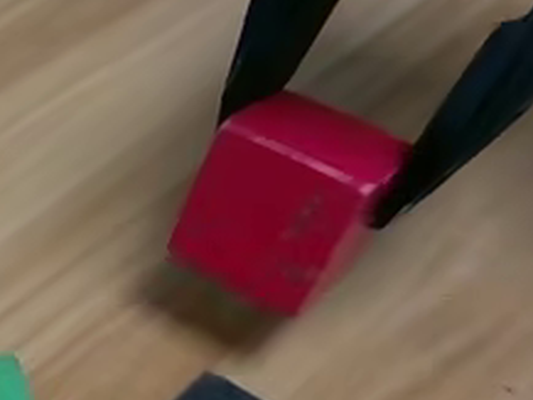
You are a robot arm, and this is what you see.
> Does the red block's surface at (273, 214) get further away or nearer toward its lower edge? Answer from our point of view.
Further away
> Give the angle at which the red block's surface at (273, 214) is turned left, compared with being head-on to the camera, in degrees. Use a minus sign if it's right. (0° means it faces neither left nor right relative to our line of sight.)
23
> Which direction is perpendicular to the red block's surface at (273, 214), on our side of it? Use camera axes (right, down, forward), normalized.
[-0.39, 0.24, -0.89]
